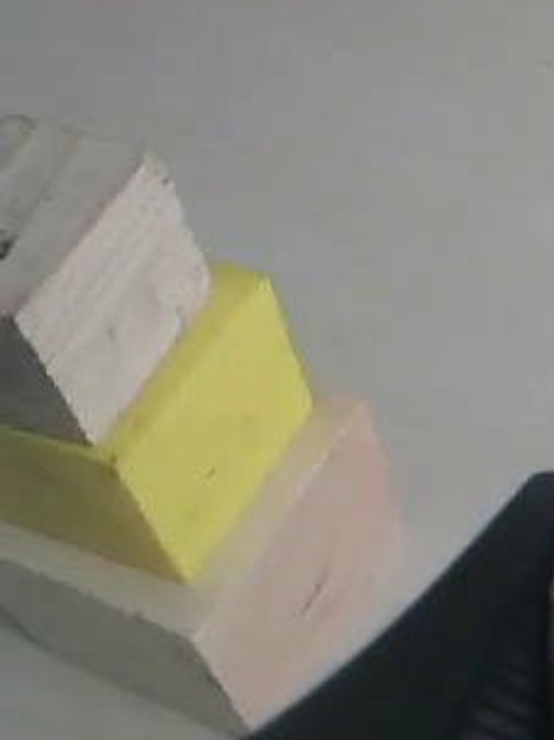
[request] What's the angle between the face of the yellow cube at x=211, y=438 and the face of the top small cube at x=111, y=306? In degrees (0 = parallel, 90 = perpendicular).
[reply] 3°
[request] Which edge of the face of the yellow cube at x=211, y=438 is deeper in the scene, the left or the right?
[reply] the right edge
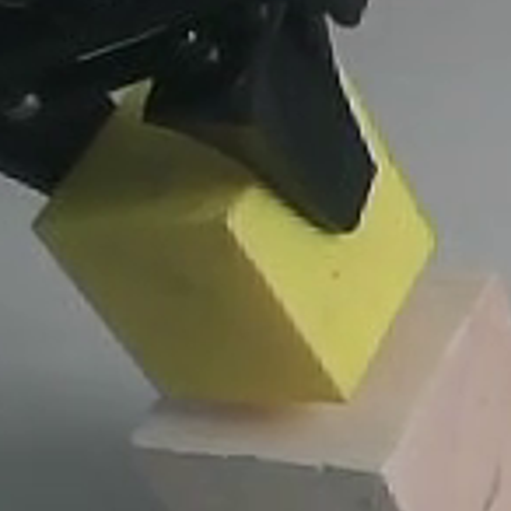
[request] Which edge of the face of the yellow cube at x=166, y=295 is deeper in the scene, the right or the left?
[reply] the left edge
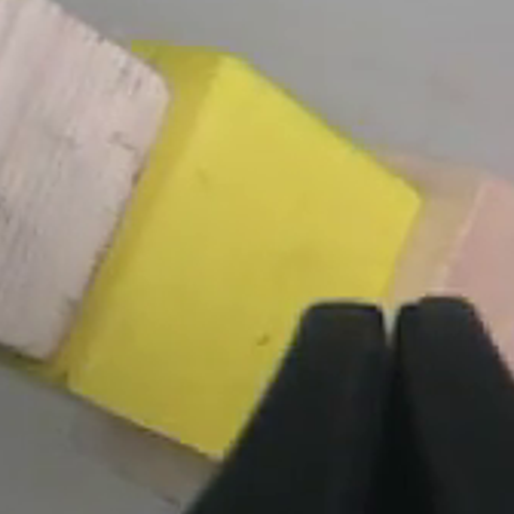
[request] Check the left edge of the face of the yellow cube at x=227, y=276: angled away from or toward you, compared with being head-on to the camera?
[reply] toward me
